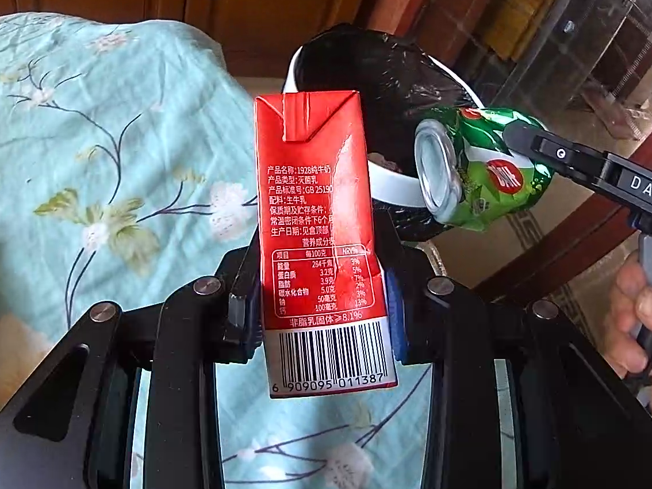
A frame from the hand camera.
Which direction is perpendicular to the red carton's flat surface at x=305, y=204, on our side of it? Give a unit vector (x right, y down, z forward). (0.09, 0.01, -1.00)
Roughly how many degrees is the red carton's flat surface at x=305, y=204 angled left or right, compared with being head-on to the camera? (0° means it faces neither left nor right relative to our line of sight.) Right by 2 deg
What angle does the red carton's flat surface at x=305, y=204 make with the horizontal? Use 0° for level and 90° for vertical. 30 deg
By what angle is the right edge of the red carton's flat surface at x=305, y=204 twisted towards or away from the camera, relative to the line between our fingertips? Away by 4 deg
